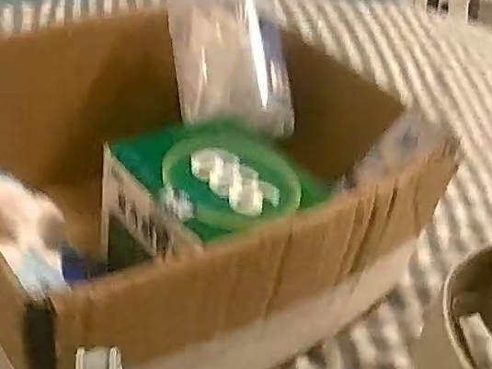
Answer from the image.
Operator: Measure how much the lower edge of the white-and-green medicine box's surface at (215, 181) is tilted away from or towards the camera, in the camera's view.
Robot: 52° towards the camera
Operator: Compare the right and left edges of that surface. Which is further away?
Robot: the right edge
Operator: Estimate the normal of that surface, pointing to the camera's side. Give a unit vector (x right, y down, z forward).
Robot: x=0.20, y=-0.77, z=-0.60
